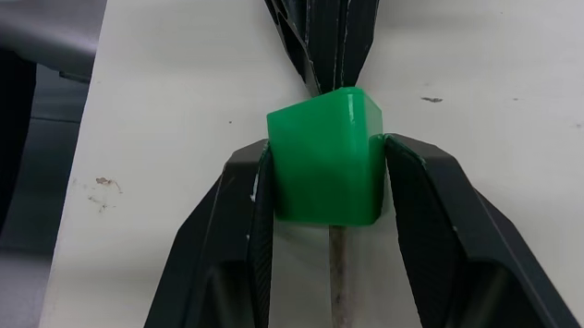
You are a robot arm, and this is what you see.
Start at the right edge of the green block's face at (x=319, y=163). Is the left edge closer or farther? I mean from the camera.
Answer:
Farther
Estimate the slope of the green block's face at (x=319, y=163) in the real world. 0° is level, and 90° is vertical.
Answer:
46°
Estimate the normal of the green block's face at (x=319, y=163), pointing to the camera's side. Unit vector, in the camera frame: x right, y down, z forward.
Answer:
x=-0.65, y=0.08, z=-0.75
